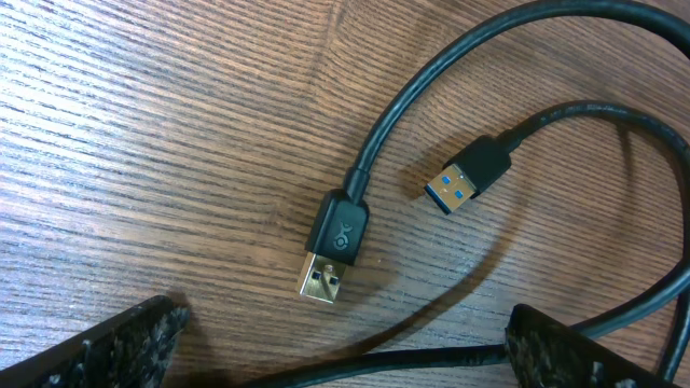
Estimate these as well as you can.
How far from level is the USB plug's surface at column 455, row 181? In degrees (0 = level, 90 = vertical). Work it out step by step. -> Normal (right, down, forward): [0.15, -0.08, -0.99]
Up: [0.30, 0.06, -0.95]
Result: 12 deg
